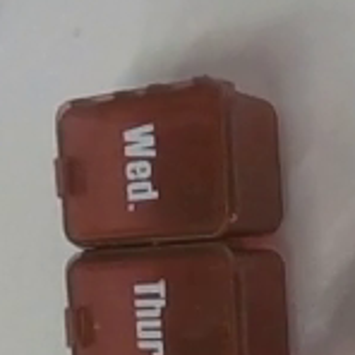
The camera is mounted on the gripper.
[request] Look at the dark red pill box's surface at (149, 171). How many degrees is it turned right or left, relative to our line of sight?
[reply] Left by 33°
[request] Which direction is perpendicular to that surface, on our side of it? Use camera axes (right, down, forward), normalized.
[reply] (-0.52, -0.04, -0.85)
